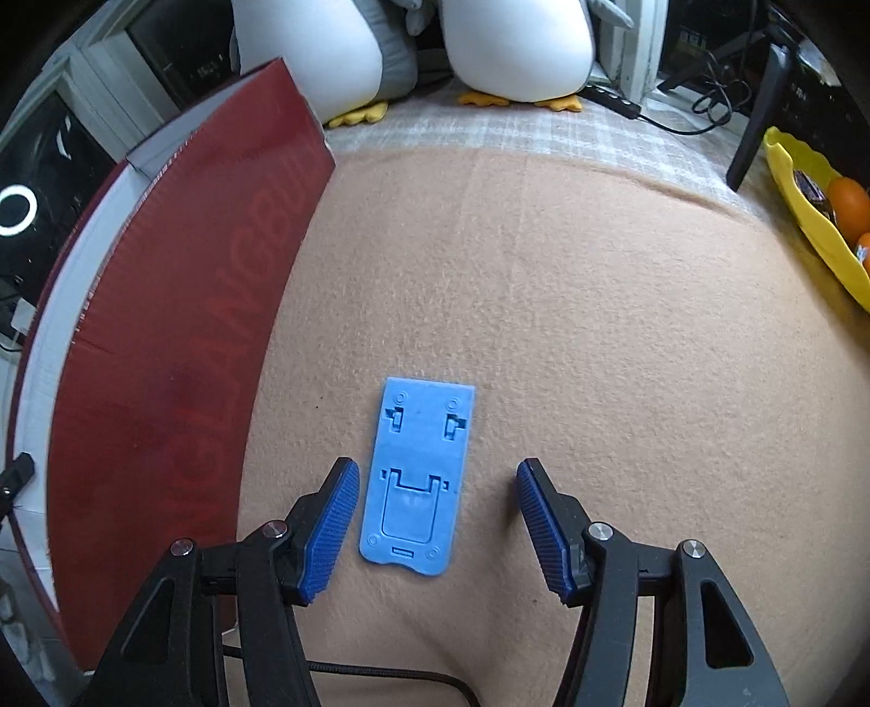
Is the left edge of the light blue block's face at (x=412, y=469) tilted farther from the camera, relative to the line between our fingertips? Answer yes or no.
Yes
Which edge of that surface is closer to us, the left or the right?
The right edge
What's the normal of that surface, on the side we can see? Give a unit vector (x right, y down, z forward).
x=-0.16, y=-0.32, z=-0.93
